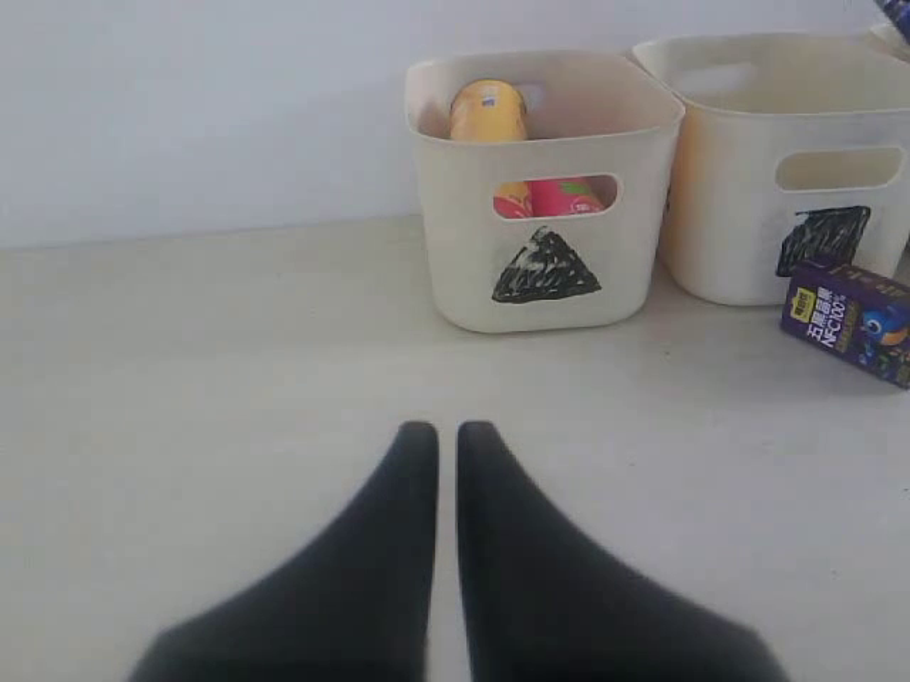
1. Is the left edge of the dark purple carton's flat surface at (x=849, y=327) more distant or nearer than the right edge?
more distant
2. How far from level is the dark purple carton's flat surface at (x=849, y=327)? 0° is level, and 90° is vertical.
89°
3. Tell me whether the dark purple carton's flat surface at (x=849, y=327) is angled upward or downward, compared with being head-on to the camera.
downward
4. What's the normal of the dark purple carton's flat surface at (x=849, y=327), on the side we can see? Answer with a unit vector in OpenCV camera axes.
(-0.86, 0.33, -0.39)
